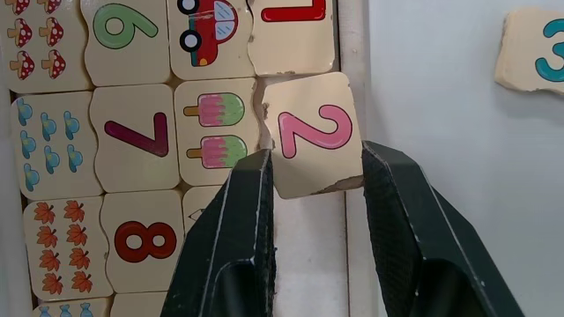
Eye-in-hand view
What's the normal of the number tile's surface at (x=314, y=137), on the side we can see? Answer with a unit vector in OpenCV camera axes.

x=-0.14, y=-0.21, z=-0.97

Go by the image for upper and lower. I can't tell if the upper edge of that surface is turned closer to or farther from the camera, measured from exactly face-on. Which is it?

Farther from the camera.

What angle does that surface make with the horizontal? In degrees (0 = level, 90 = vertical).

22°.

